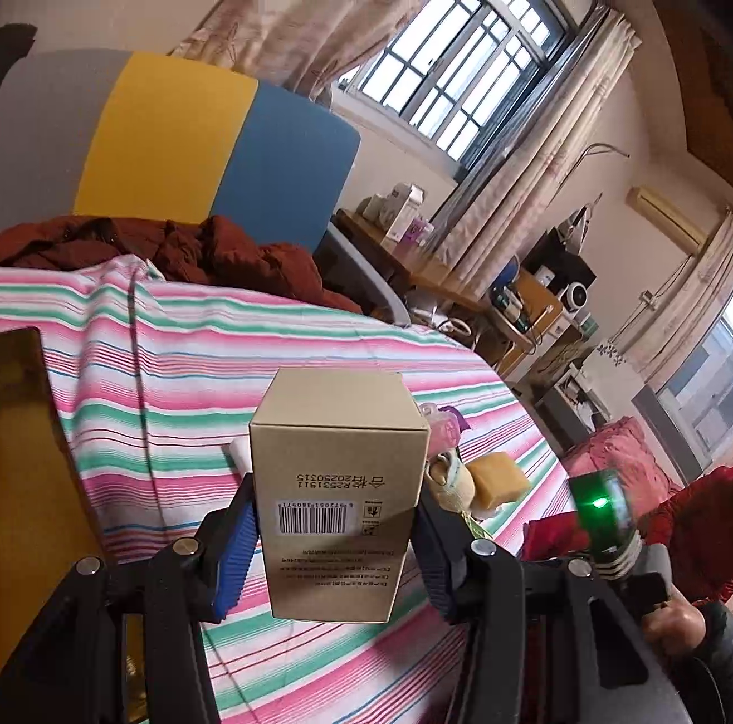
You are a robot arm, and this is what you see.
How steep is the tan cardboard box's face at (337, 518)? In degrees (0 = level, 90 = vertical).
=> 70°
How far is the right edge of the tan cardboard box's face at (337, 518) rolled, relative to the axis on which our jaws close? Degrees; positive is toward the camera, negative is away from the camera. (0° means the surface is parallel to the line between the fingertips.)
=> 1
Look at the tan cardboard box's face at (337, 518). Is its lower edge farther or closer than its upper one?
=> farther
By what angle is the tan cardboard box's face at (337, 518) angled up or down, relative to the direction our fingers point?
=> 2° down
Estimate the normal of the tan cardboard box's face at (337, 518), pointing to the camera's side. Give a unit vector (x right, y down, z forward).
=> x=0.08, y=0.22, z=-0.97
